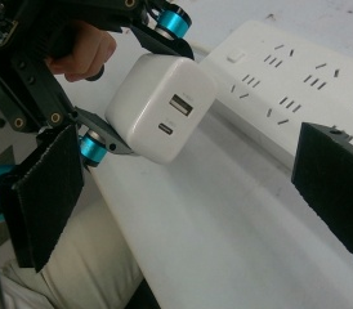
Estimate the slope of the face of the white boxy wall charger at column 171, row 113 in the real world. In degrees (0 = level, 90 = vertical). 65 degrees
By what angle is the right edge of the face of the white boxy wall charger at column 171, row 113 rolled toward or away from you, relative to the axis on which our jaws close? away by 16 degrees
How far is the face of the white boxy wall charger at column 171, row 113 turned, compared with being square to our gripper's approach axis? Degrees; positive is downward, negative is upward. 3
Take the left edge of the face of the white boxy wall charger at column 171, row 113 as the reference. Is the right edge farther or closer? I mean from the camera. farther
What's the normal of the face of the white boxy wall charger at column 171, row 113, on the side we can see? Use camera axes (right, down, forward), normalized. (0.32, 0.33, -0.89)
